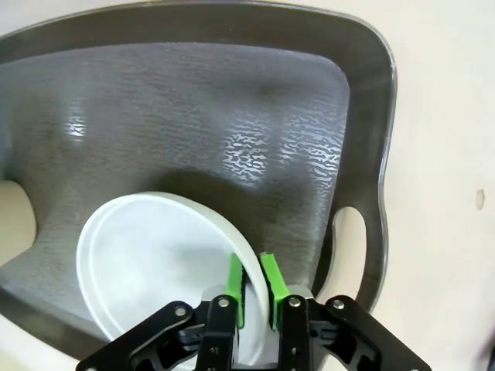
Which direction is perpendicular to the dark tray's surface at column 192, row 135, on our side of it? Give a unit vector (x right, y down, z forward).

x=-0.11, y=0.21, z=-0.97

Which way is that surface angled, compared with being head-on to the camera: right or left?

Left.

